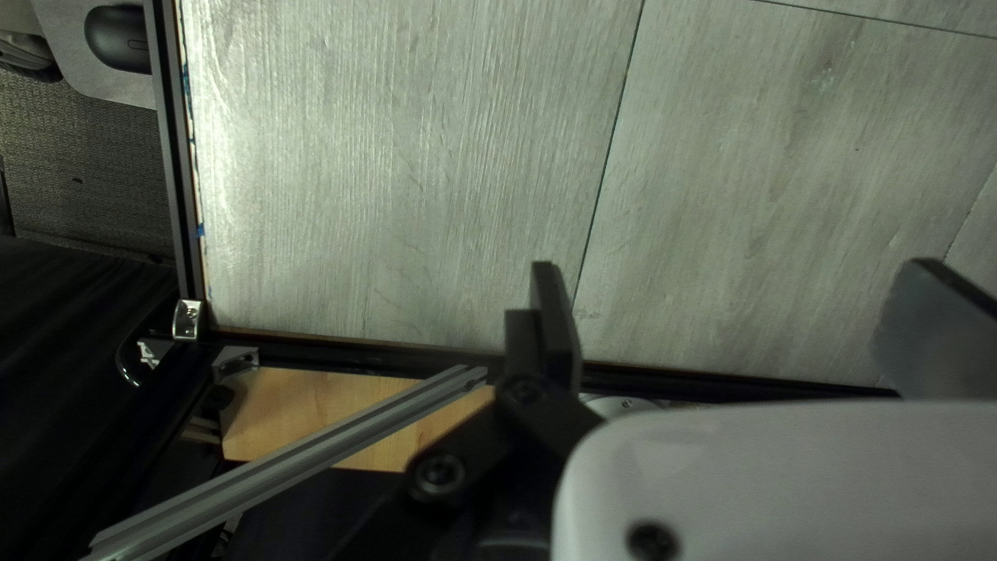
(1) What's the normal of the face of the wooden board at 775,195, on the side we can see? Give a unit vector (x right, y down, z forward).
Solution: (0.04, 0.46, -0.89)
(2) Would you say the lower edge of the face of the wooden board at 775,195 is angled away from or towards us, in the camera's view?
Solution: Away from us.
